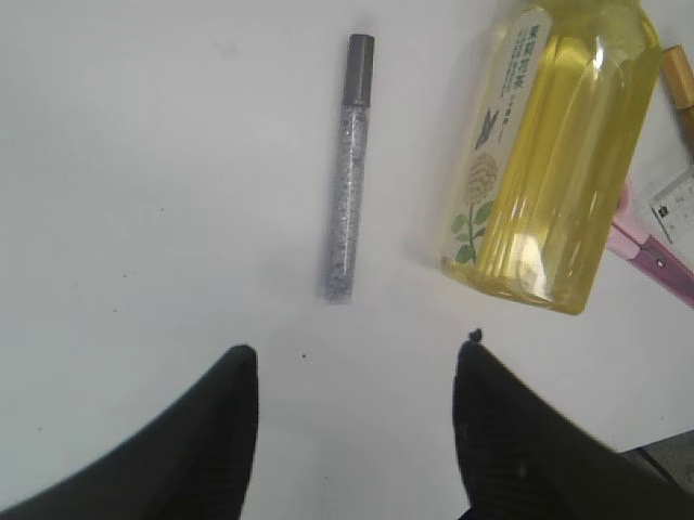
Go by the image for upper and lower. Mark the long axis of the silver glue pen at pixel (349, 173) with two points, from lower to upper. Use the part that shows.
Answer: (336, 303) and (362, 34)
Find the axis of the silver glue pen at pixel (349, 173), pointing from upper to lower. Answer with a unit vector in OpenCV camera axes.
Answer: x=-0.09, y=0.99, z=0.14
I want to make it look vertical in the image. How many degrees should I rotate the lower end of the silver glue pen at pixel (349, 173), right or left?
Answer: Turn it right by 5 degrees.
